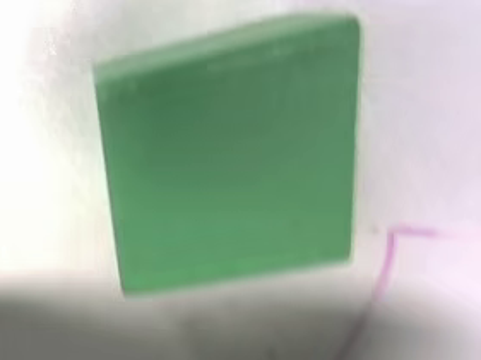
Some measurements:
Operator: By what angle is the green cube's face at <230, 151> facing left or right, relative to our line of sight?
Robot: 10 deg right
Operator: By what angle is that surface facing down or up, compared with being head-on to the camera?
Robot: 12 deg down
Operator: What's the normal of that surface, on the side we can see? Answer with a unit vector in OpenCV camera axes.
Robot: (0.18, 0.24, -0.95)
